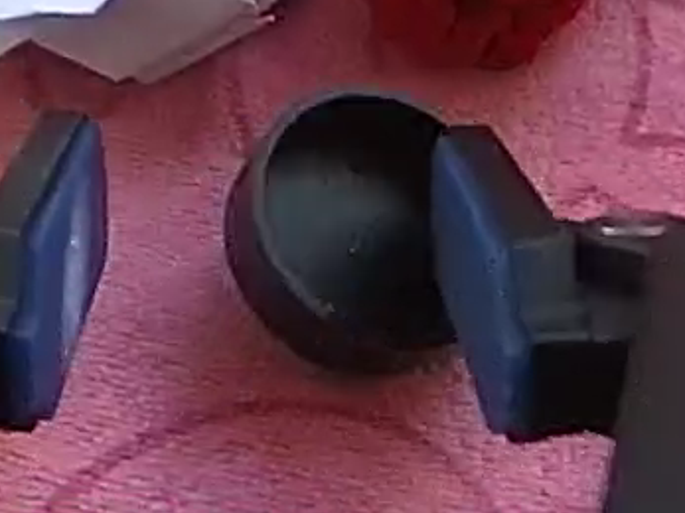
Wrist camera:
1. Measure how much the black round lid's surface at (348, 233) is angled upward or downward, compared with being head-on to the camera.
1° down
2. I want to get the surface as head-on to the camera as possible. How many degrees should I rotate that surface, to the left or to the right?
turn it 1° left
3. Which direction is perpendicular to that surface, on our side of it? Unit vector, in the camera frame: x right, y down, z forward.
[0.02, 0.03, -1.00]
